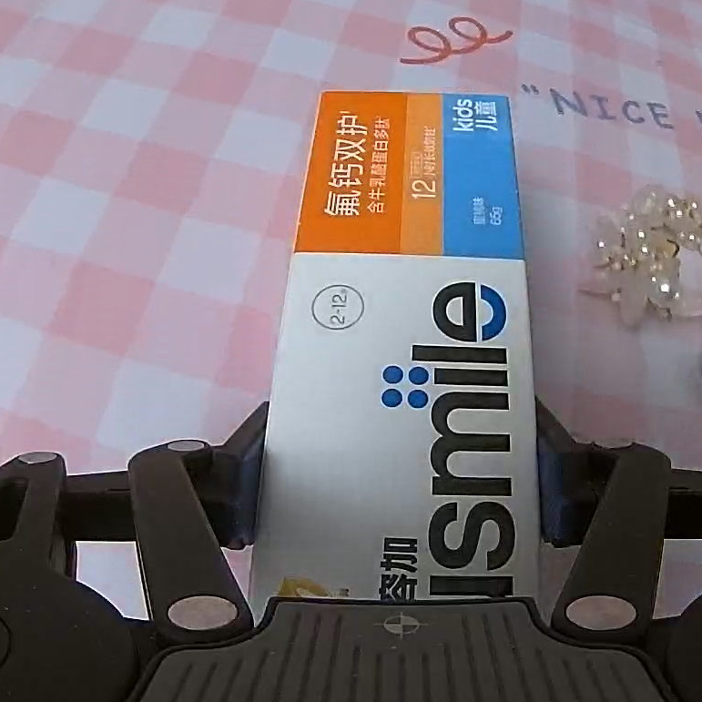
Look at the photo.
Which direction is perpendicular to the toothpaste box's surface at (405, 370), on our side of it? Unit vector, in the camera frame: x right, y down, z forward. x=-0.07, y=-0.46, z=-0.89
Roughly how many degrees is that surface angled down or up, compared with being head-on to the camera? up by 26°
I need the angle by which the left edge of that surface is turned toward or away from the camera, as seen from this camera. 0°
